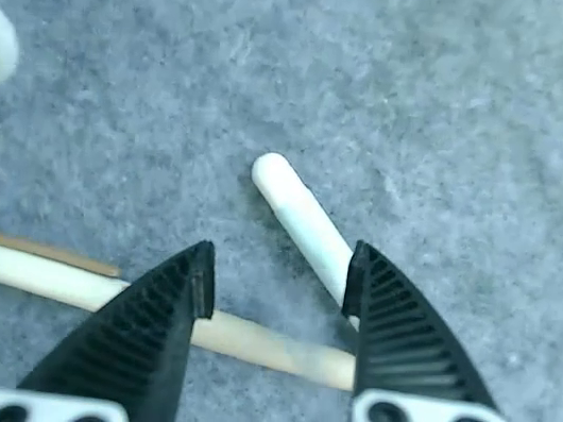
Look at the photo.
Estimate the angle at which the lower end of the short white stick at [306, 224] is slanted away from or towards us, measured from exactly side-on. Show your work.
Ends: lower [354, 298]; upper [262, 155]
Axis, upper to lower (right, down, forward): x=0.53, y=0.81, z=0.26
Result: 19 deg away
